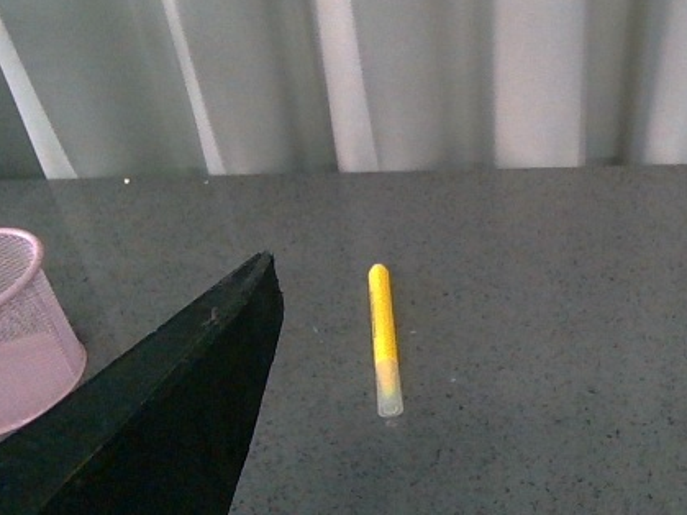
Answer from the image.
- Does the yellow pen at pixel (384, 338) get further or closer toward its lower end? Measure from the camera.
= closer
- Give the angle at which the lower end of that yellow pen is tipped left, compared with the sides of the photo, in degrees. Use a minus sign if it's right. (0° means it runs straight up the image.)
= -6
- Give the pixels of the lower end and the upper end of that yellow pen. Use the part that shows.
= (391, 416) and (377, 264)
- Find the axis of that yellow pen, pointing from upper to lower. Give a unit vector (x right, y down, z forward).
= x=0.04, y=0.68, z=-0.73
